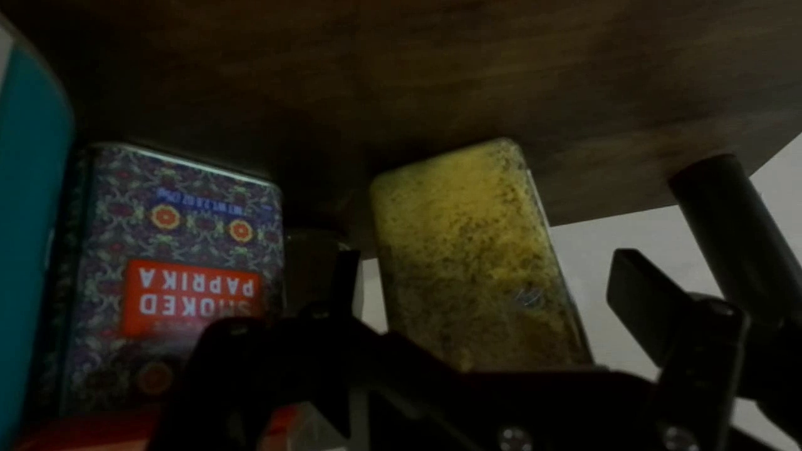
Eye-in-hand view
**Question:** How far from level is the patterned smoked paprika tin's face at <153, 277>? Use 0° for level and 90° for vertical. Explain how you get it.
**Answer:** Normal (right, down, forward): (0.69, -0.33, -0.64)
Up: (0.16, 0.89, -0.43)
Result: 84°

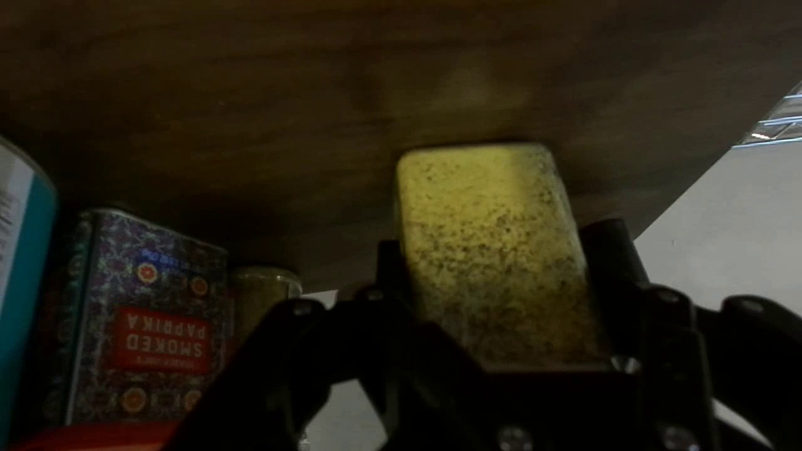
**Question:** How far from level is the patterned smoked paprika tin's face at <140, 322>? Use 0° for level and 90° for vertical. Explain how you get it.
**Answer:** Normal (right, down, forward): (0.87, -0.33, -0.36)
Up: (0.15, 0.88, -0.46)
Result: 89°

